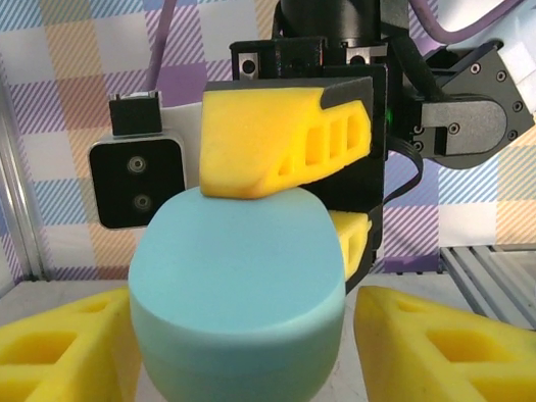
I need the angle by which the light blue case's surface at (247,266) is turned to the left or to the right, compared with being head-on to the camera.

2 deg to the left

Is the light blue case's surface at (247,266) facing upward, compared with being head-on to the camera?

yep

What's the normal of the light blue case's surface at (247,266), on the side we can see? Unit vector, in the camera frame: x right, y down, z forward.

[0.00, -0.84, -0.54]

